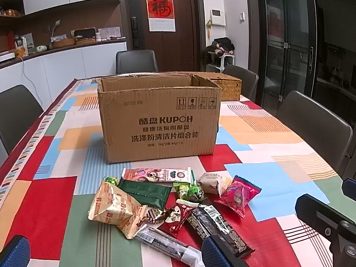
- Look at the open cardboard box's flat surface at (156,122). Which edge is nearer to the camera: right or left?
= The left edge.
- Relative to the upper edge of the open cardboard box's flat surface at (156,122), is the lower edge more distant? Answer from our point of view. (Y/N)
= Y
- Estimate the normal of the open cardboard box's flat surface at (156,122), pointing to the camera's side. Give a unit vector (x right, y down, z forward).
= x=0.27, y=0.45, z=-0.85
